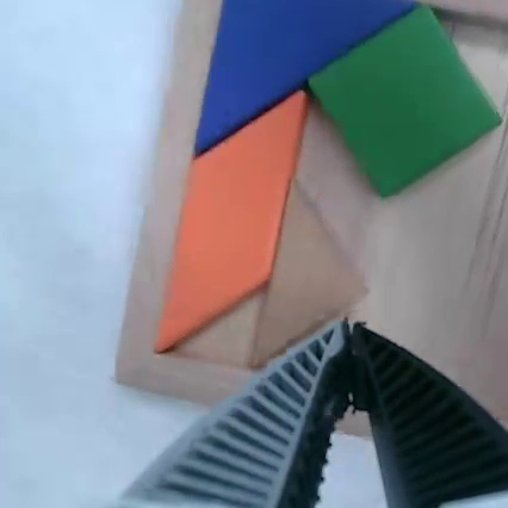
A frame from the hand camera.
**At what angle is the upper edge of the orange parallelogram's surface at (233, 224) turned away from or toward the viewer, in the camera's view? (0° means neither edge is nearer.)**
away from the viewer by 5°

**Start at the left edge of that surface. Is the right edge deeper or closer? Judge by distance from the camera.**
closer

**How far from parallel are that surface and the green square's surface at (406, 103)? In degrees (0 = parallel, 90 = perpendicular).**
1°

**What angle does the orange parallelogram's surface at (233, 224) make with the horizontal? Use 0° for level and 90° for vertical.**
1°

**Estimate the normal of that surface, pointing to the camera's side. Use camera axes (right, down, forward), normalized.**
[-0.30, -0.03, -0.95]

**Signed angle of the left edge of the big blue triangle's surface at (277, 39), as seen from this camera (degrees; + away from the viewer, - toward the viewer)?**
16

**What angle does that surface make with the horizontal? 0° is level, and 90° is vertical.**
2°

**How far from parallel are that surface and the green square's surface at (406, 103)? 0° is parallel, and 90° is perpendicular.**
1°

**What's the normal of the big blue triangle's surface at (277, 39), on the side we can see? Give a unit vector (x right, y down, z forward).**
[-0.32, -0.02, -0.95]

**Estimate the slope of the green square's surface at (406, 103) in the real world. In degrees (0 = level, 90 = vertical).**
2°

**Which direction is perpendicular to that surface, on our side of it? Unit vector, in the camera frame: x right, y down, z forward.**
[-0.30, -0.01, -0.95]

